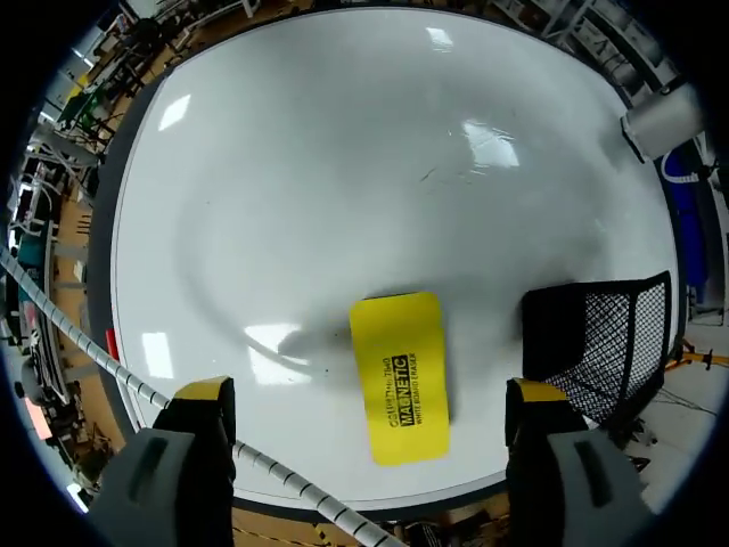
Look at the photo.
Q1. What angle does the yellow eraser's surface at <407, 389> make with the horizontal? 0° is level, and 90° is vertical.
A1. 2°

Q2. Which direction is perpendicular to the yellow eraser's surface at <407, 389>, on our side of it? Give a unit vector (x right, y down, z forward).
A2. (-0.07, -0.06, -1.00)

